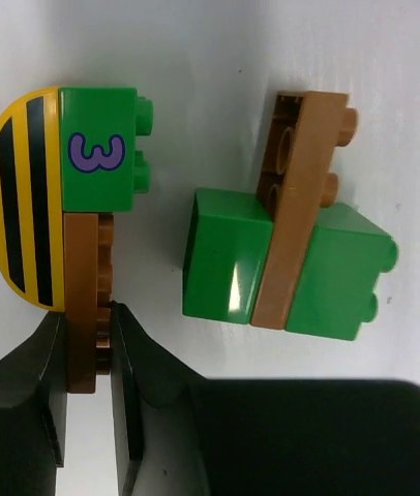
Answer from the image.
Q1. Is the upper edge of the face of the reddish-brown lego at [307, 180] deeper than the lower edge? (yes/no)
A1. No.

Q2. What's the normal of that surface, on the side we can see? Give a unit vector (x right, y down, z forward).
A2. (0.02, 0.29, -0.96)

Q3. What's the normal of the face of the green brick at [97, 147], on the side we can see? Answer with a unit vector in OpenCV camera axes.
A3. (0.28, 0.36, -0.89)

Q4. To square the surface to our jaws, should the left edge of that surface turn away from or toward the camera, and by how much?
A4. Turn it 1 deg away from the camera.

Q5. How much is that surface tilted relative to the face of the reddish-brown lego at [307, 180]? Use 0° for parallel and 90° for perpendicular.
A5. 16 deg.

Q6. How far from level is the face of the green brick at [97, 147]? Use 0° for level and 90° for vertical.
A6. 13 deg.

